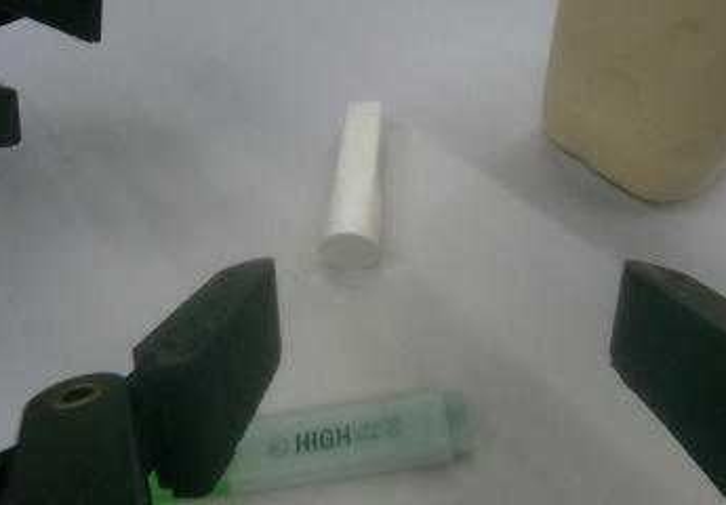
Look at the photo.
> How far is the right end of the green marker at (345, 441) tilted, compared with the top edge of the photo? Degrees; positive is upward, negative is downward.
10
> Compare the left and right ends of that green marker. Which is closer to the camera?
the right end
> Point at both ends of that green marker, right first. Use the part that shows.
(467, 421) and (212, 464)
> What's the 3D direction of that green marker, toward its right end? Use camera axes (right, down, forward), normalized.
x=0.98, y=-0.18, z=-0.11
